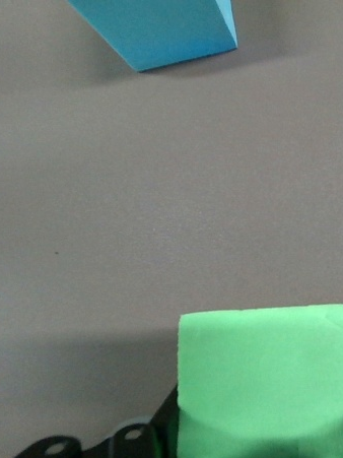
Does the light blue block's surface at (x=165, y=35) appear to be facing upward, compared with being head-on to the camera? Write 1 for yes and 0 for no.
0

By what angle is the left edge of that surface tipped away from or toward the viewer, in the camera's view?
7 degrees toward

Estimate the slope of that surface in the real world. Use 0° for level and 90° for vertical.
90 degrees

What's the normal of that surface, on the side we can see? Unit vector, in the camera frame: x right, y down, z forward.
x=0.13, y=0.97, z=-0.20

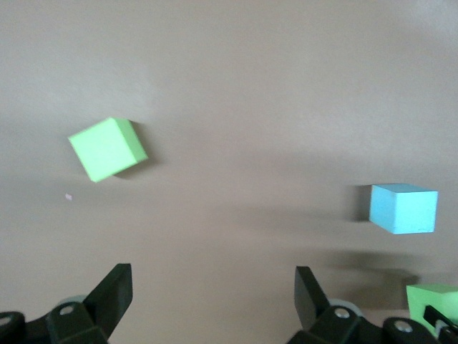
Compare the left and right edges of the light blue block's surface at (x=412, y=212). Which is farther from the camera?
right

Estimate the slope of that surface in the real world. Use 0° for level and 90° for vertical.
2 degrees

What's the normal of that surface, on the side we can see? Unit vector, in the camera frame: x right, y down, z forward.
x=0.08, y=0.15, z=-0.99

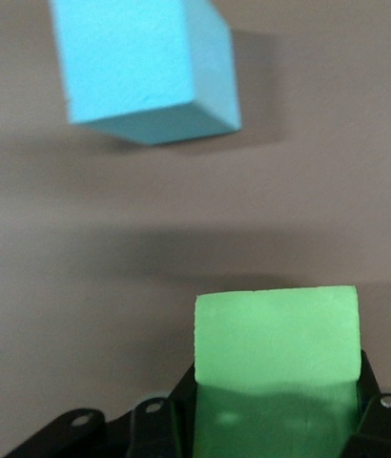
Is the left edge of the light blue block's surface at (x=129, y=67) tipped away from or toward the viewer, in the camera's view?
away

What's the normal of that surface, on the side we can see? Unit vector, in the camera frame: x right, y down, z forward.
x=-0.40, y=0.10, z=-0.91

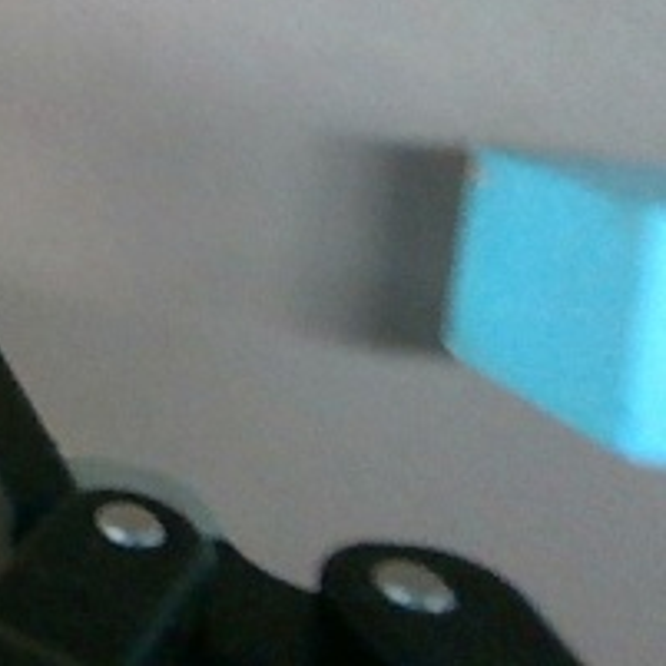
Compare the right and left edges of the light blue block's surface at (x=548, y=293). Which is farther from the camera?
left

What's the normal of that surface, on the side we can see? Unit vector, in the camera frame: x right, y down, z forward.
x=-0.86, y=-0.04, z=-0.51

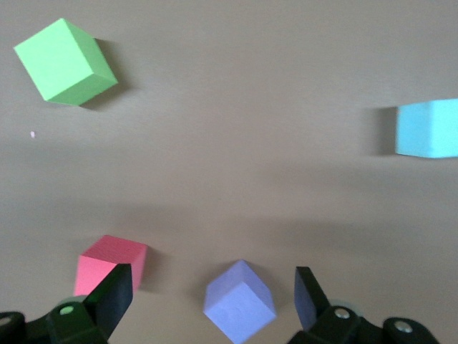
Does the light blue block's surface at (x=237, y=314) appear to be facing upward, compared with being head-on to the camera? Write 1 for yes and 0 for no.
0

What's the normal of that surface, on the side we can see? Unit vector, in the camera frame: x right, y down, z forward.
x=-0.02, y=0.13, z=-0.99

